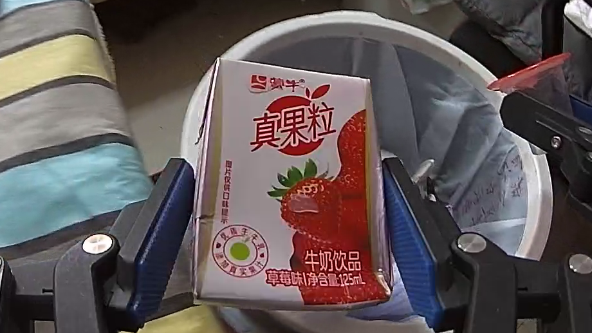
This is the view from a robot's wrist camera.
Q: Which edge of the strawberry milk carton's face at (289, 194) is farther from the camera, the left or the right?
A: right
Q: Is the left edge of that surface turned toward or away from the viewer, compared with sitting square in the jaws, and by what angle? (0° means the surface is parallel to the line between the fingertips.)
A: 8° toward
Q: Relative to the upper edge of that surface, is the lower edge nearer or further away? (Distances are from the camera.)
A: nearer
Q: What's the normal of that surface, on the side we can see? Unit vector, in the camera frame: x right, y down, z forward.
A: x=0.17, y=-0.34, z=-0.92
